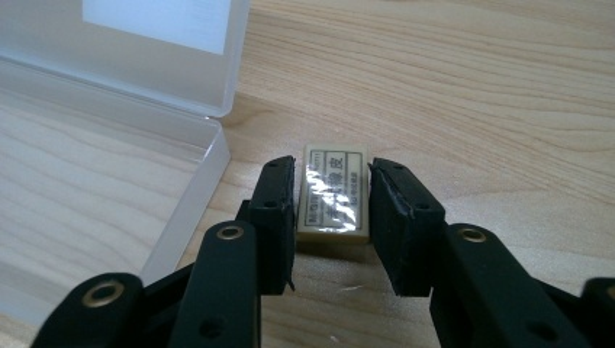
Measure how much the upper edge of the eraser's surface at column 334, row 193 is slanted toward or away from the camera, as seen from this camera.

Away by 24°.

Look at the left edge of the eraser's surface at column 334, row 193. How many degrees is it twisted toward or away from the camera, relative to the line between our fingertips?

0°.

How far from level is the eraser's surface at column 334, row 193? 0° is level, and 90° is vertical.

2°.

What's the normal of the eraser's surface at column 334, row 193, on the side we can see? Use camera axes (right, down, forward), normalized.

(0.01, -0.46, -0.89)

